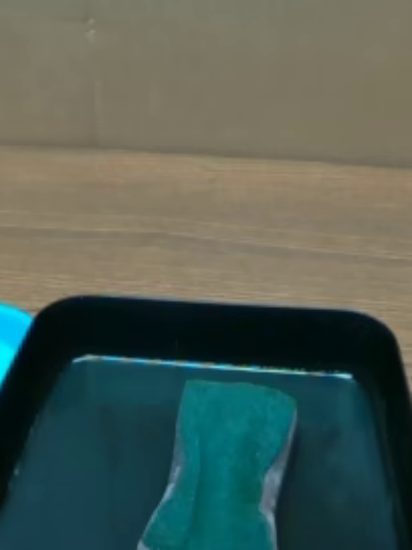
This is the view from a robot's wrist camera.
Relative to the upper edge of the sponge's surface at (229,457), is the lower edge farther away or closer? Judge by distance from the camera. Closer.
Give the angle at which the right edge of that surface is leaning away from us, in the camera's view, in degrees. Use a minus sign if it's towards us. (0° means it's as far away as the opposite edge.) 1
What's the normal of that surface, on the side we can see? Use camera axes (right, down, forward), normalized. x=0.00, y=-0.82, z=-0.57
